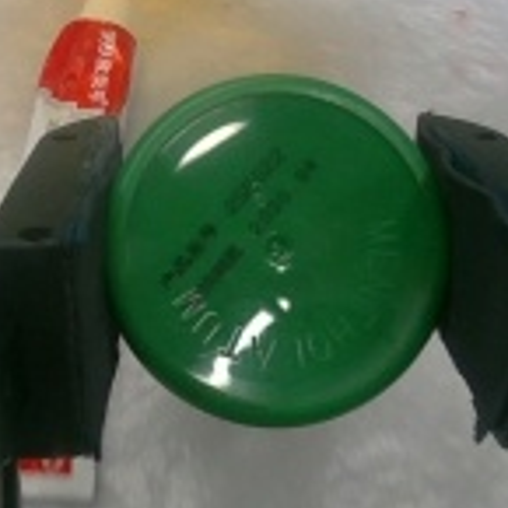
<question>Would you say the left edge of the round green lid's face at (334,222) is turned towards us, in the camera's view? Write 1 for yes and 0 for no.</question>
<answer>1</answer>
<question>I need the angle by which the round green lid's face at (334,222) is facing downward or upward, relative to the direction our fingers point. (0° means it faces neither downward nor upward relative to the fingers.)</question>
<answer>20° upward</answer>
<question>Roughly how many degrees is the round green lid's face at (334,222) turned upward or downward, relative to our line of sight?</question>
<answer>3° upward</answer>
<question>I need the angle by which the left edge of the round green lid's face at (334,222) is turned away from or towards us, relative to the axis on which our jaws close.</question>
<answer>5° towards us</answer>
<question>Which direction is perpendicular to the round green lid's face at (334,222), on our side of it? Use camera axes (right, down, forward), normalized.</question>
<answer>[0.11, -0.02, -0.99]</answer>
